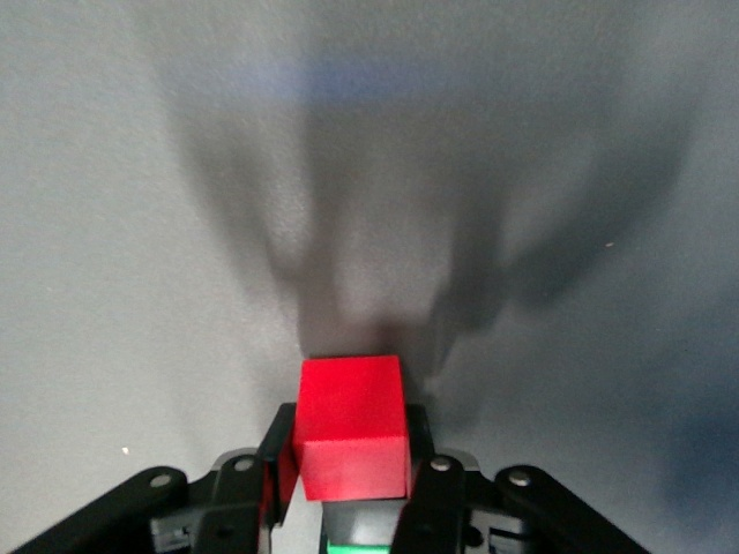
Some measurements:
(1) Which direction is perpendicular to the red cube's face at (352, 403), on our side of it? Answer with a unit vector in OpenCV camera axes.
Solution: [-0.04, -0.81, -0.59]
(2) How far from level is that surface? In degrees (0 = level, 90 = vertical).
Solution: 87°
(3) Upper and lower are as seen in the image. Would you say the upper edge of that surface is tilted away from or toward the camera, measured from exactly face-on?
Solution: away from the camera
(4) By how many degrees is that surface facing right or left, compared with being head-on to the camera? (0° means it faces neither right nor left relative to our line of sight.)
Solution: 5° left
